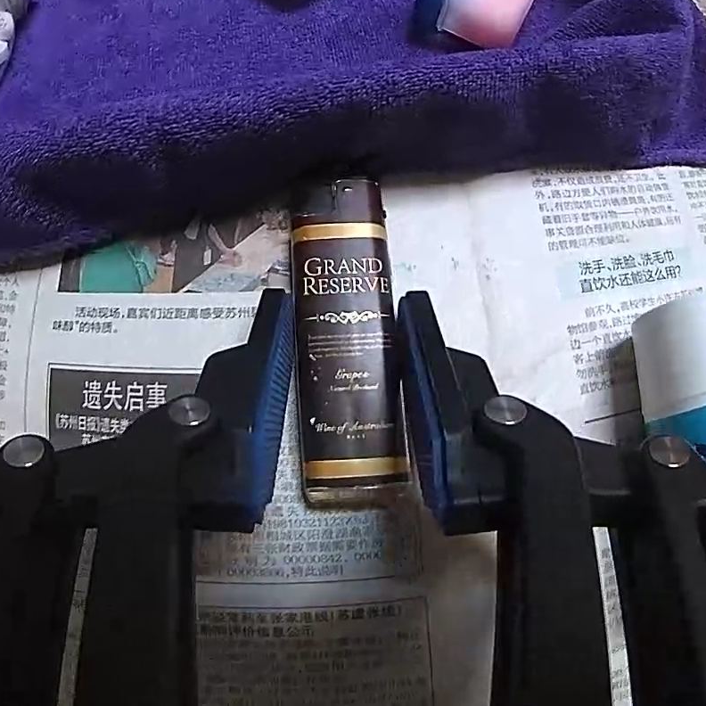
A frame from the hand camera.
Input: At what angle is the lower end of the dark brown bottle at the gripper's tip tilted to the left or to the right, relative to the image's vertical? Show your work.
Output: Ends: lower [358, 503]; upper [334, 179]
Result: 4° right
